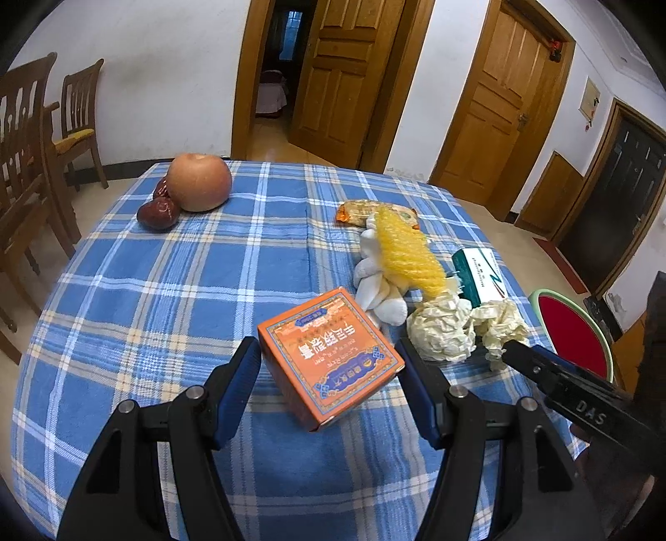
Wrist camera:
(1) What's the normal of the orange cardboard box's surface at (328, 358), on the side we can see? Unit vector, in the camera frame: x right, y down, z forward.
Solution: [0.15, -0.62, -0.77]
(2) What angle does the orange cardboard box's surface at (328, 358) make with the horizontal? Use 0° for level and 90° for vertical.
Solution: 8 degrees
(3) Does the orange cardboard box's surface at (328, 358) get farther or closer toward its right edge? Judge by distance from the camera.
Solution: Farther
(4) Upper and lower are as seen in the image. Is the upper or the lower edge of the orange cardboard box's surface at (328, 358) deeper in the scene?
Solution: Upper
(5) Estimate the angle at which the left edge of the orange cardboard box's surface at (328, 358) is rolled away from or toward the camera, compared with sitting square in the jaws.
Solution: 7 degrees toward
